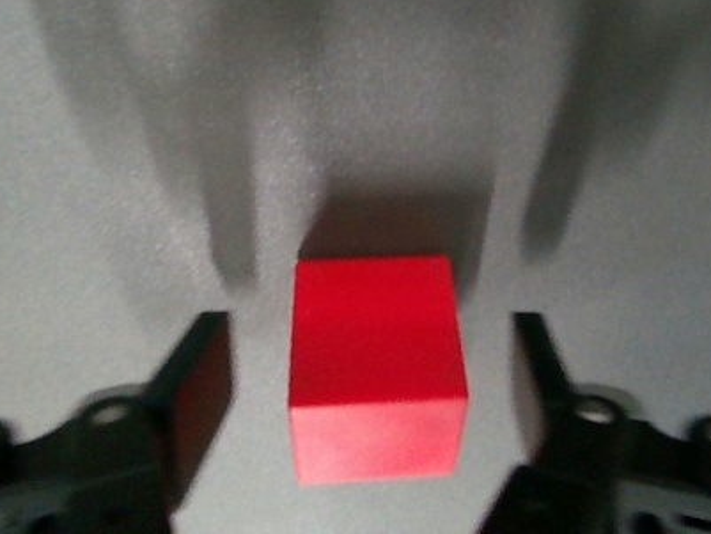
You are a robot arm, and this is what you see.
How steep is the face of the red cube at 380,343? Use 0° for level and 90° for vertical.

86 degrees

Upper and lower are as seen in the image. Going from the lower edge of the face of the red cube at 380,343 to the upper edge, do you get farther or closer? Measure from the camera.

farther

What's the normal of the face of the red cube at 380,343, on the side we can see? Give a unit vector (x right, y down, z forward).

[-0.01, -0.65, -0.76]

